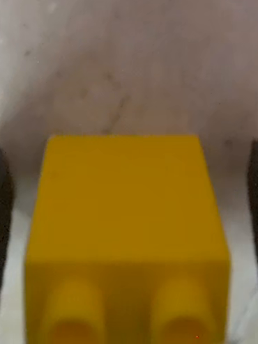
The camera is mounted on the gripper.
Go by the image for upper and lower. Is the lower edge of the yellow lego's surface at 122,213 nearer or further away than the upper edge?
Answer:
nearer
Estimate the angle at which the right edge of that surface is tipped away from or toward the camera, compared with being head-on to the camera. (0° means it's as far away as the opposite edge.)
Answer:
away from the camera by 2 deg
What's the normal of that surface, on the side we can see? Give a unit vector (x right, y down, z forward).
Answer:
(0.03, -0.80, -0.60)
